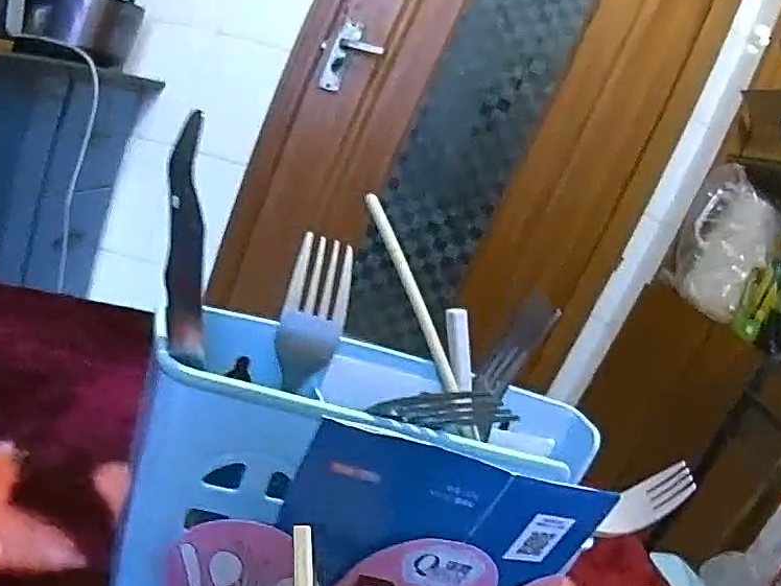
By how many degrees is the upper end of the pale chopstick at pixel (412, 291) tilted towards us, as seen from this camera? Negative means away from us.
-7

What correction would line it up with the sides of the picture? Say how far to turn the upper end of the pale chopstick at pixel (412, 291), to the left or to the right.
Turn it 23 degrees right.

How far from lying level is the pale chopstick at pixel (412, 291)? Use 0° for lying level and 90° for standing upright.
41 degrees.

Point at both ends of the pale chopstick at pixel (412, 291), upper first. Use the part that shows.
(368, 193) and (452, 392)

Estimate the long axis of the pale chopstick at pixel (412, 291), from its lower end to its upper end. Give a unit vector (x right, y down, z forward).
x=-0.37, y=-0.92, z=0.13

